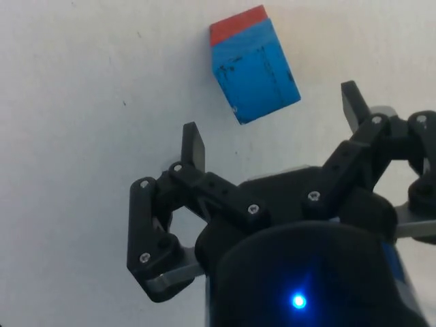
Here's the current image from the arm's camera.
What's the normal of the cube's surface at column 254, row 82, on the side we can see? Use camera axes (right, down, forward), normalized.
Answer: x=-0.01, y=0.54, z=-0.84
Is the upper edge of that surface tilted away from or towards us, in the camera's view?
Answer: Towards.
